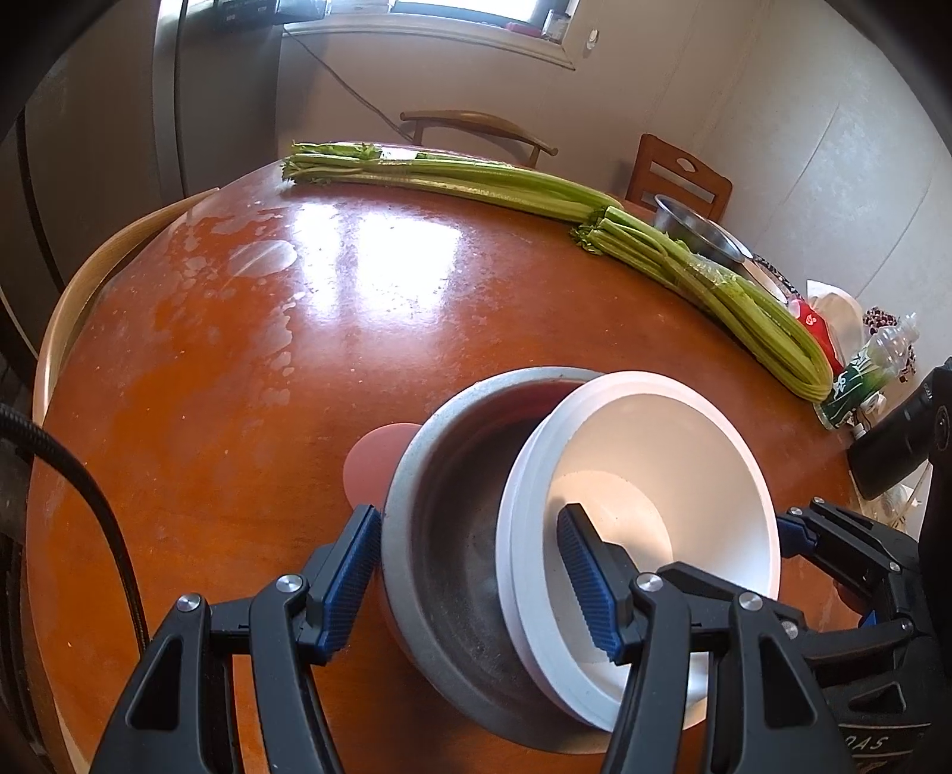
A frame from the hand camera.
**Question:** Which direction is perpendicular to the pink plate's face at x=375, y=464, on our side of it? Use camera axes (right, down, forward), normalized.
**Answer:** x=0.27, y=-0.60, z=-0.75

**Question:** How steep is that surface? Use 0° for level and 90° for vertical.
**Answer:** 2 deg

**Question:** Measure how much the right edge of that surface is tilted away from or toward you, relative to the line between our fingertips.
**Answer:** away by 14 deg

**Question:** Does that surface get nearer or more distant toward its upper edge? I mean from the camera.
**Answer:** more distant

